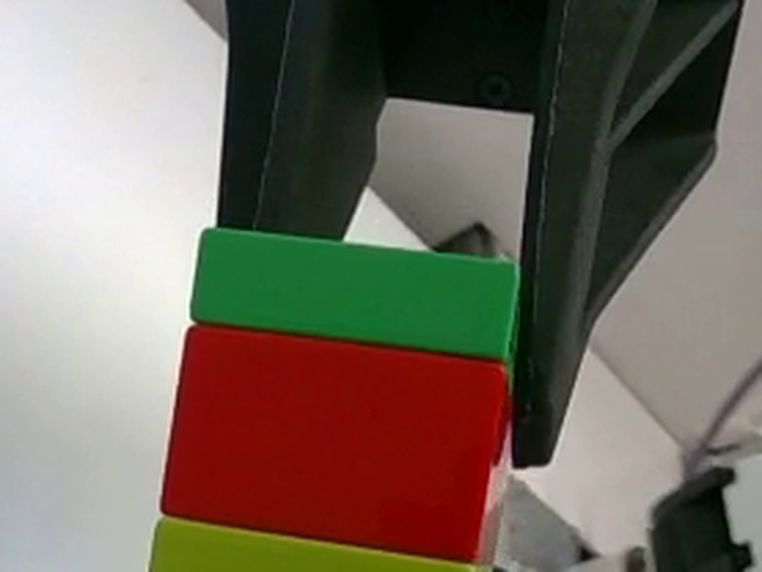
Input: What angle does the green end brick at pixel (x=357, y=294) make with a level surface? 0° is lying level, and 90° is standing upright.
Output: 49°
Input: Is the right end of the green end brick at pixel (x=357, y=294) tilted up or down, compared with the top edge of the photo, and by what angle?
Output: down by 7°
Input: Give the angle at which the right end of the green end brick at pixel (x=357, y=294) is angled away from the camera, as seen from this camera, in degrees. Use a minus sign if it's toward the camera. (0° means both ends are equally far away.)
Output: -8
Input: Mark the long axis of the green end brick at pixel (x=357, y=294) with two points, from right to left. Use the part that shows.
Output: (x=517, y=315) and (x=195, y=274)
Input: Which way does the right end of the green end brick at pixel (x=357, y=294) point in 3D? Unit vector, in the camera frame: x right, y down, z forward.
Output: (0.99, 0.12, -0.11)
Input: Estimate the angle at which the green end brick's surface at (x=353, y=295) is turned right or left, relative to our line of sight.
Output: left by 6°
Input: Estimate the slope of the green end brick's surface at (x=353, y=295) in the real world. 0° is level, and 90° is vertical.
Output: 60°
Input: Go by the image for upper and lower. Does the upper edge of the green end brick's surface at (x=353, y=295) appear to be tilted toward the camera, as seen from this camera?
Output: no
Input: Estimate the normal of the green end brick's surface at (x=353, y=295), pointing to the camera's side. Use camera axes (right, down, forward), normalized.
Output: (-0.07, -0.27, -0.96)
